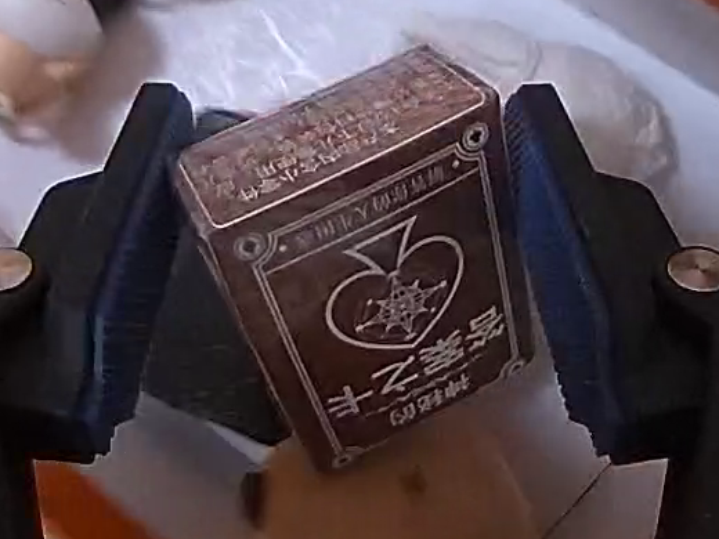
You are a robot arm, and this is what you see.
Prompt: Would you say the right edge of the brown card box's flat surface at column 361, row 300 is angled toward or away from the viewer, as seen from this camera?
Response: away

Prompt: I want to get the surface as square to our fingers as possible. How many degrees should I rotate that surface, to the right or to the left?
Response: turn it 22 degrees left

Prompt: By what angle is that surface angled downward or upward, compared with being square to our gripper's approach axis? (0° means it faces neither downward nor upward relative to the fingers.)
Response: 5 degrees up

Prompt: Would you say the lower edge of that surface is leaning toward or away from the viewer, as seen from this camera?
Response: away

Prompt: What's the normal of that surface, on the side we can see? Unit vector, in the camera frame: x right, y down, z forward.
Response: x=0.40, y=0.54, z=-0.74

